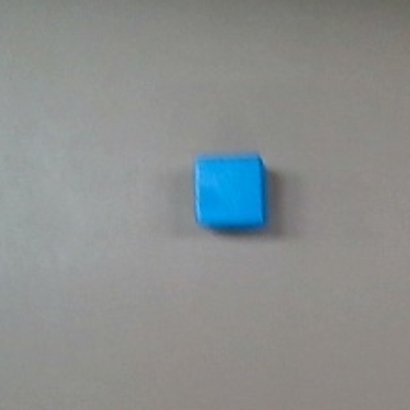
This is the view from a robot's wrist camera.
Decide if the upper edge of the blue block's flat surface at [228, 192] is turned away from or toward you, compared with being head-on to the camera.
Away from me.
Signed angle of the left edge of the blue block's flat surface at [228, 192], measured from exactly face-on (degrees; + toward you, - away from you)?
-6
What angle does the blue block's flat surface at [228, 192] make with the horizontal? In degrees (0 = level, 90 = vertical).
2 degrees.
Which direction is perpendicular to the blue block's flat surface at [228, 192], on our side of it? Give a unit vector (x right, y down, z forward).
(-0.14, -0.14, -0.98)
